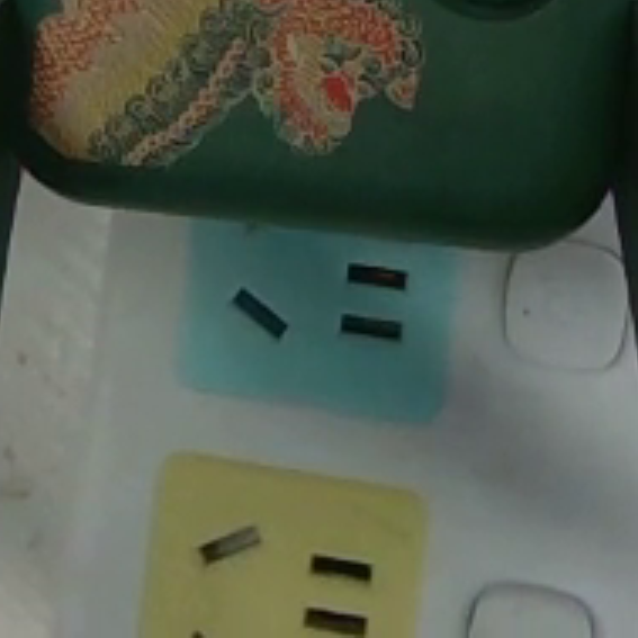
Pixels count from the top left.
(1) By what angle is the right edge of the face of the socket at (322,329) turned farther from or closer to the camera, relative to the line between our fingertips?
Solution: closer to the camera by 11 degrees
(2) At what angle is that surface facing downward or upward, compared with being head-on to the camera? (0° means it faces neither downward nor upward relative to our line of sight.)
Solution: downward by 13 degrees
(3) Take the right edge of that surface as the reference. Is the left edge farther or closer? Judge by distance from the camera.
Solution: farther
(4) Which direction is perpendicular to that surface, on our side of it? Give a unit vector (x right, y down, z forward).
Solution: x=-0.21, y=0.22, z=-0.95
